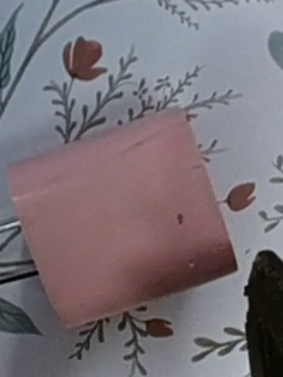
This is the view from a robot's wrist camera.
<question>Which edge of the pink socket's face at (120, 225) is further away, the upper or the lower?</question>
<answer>lower</answer>
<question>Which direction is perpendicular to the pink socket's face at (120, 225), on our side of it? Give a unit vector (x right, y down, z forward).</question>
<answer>[0.00, 0.16, -0.99]</answer>
